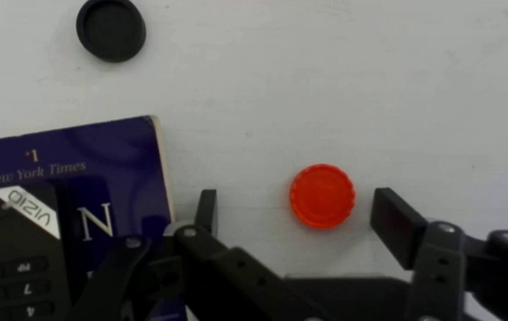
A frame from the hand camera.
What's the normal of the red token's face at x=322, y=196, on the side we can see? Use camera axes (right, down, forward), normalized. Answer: [0.04, -0.07, -1.00]
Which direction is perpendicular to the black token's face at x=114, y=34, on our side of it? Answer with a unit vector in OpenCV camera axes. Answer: [0.12, -0.04, -0.99]
